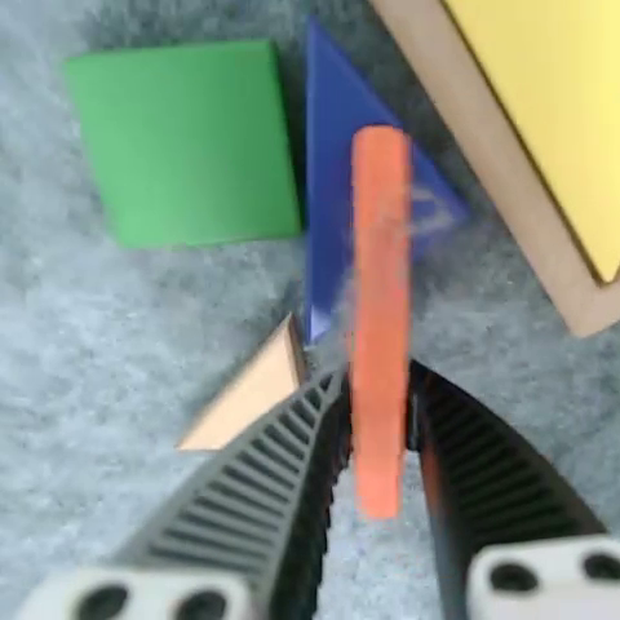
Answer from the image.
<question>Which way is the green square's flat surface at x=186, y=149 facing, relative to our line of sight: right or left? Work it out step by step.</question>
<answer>Normal (right, down, forward): x=-0.07, y=0.45, z=-0.89
Result: left</answer>
